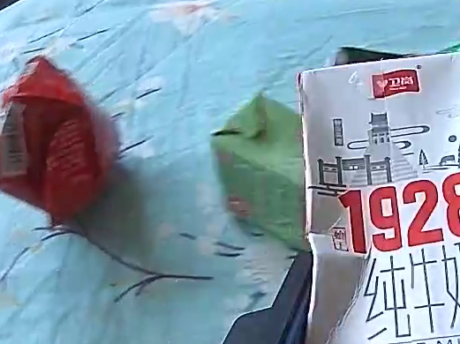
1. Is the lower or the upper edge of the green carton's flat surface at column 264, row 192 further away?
lower
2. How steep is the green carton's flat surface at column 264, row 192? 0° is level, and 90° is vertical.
89 degrees
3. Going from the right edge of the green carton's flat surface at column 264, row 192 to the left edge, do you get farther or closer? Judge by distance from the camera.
farther
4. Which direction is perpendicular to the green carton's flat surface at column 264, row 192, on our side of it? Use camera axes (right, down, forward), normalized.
x=-0.60, y=0.64, z=-0.49
